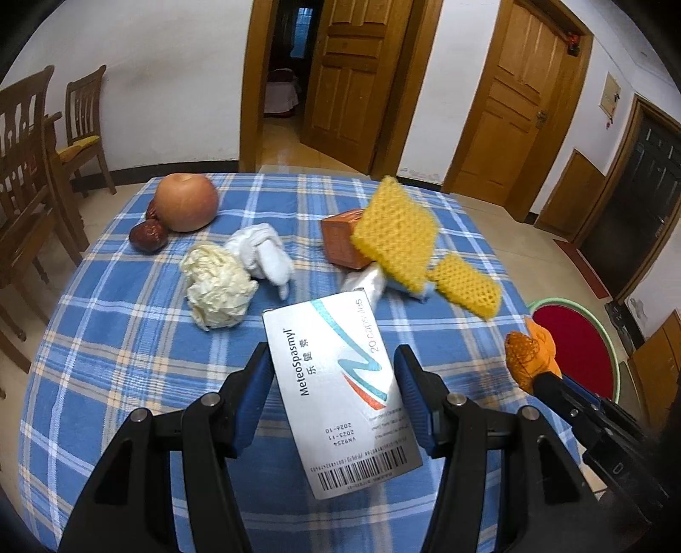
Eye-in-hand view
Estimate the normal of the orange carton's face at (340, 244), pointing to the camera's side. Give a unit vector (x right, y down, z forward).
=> x=-0.75, y=0.38, z=-0.54
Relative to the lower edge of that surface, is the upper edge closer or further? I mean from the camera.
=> closer
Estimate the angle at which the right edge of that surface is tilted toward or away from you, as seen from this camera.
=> toward by 52°
